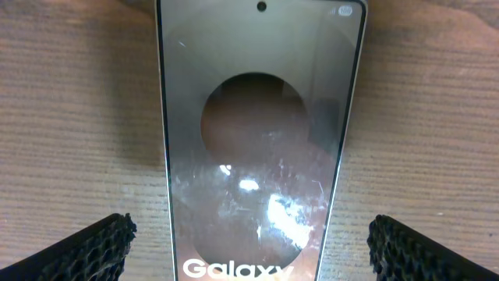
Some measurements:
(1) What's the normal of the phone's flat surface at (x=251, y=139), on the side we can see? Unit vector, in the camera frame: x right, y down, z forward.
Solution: x=0.01, y=0.34, z=-0.94
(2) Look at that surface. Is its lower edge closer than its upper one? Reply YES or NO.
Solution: NO
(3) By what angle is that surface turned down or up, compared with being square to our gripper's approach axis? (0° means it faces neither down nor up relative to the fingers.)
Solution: up by 6 degrees
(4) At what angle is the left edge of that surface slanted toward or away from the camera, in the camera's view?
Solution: toward the camera by 1 degree
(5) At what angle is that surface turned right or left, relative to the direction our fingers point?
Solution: right by 1 degree
